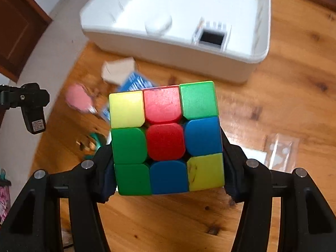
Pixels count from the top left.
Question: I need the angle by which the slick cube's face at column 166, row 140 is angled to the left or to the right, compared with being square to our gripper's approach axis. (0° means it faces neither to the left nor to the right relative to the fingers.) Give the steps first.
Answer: Normal (right, down, forward): (-0.05, 0.00, -1.00)
Fingers: (0.01, -0.48, 0.88)
Result: to the left by 2 deg

